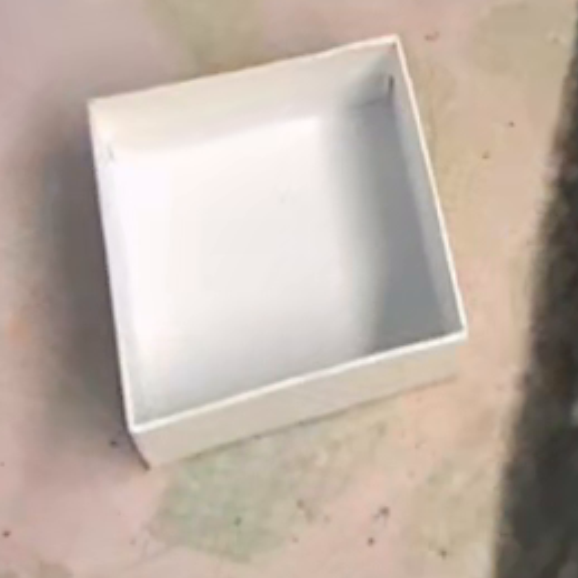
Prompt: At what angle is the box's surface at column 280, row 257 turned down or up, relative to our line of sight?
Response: Up by 19 degrees

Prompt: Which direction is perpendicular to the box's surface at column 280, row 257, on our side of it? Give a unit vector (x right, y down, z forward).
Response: x=-0.06, y=-0.31, z=-0.95

